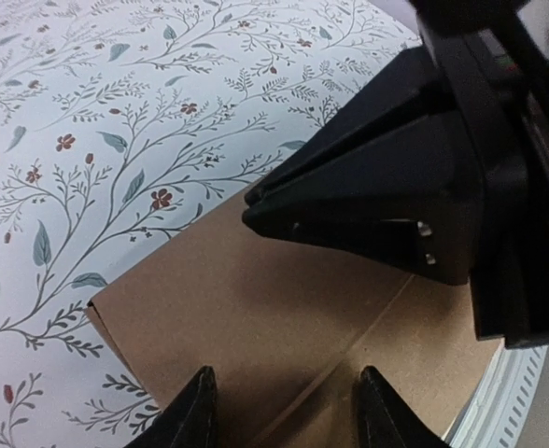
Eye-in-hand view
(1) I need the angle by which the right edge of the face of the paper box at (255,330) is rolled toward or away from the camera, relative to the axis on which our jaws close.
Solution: Away by 3°.
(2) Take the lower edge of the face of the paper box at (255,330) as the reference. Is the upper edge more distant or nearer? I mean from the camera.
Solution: More distant.
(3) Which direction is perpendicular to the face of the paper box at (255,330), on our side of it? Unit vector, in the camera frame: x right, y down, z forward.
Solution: [0.02, -0.60, -0.80]
